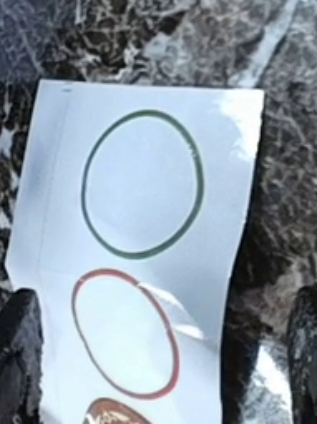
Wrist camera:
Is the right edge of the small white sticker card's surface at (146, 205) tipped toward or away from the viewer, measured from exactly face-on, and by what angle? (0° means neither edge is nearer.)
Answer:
39 degrees toward the viewer
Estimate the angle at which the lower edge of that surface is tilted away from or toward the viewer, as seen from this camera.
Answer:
4 degrees toward the viewer
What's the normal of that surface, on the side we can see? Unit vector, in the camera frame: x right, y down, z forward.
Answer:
(-0.61, -0.05, -0.79)
